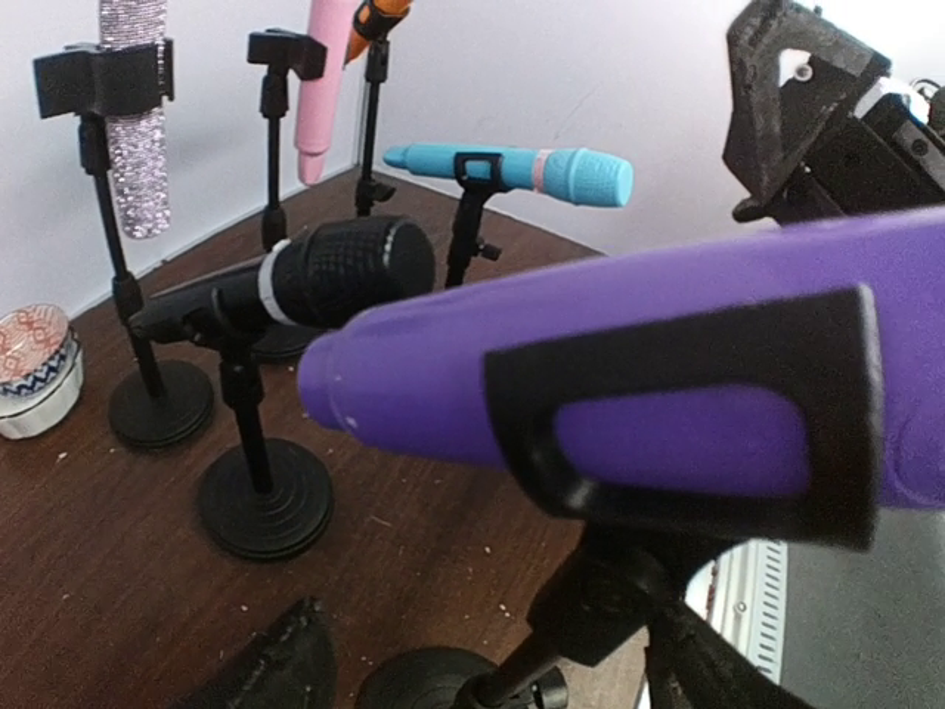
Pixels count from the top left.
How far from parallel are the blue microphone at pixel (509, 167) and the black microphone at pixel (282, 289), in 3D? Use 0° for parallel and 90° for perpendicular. 23°
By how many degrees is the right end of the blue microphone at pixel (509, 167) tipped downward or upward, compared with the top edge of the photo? downward by 7°
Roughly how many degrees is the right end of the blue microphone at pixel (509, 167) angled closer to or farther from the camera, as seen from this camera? closer to the camera by 33°
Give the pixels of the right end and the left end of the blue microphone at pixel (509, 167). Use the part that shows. (632, 186) and (384, 156)
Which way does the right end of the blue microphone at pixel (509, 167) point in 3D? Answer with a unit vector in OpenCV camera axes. x=0.81, y=0.29, z=-0.50
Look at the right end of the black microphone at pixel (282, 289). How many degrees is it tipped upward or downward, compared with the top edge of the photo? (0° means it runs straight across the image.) upward by 17°
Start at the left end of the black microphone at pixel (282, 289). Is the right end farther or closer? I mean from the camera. closer
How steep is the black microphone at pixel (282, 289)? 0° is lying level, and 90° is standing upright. 32°
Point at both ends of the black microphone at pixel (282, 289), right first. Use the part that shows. (432, 248) and (134, 339)
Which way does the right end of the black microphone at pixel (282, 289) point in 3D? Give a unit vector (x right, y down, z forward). x=0.88, y=-0.10, z=-0.47
